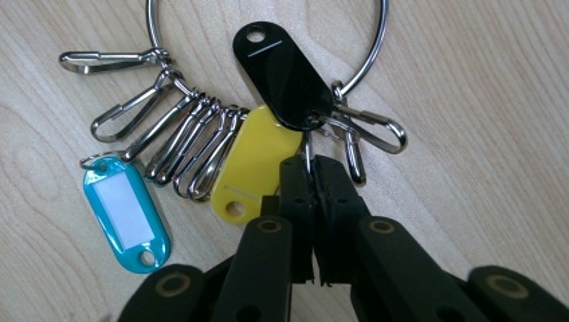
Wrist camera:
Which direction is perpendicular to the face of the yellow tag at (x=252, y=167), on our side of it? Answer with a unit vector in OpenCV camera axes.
x=0.10, y=0.21, z=-0.97
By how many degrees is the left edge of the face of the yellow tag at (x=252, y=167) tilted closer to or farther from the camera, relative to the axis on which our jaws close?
Closer to the camera by 5 degrees
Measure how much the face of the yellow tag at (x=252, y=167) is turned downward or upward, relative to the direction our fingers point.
Upward by 6 degrees
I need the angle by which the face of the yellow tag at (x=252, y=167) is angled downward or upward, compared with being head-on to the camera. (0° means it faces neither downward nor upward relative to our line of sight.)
Downward by 13 degrees
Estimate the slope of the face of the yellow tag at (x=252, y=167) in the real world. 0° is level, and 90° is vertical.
10 degrees
